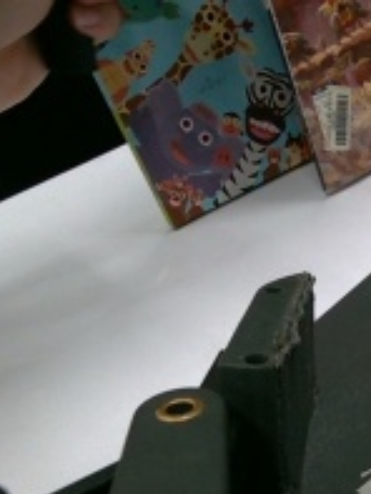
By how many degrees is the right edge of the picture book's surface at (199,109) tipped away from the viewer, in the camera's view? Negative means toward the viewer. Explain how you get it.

Normal (right, down, forward): x=0.34, y=0.21, z=-0.92
Result: 21

